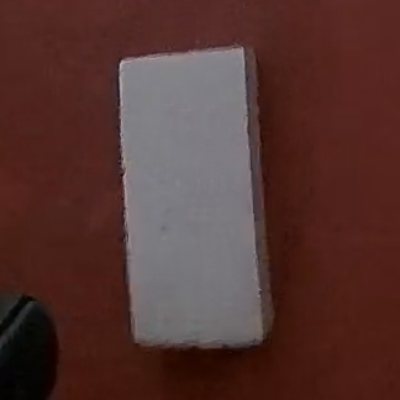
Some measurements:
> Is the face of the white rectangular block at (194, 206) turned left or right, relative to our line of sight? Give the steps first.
Normal (right, down, forward): x=-0.28, y=0.00, z=-0.96
Result: left
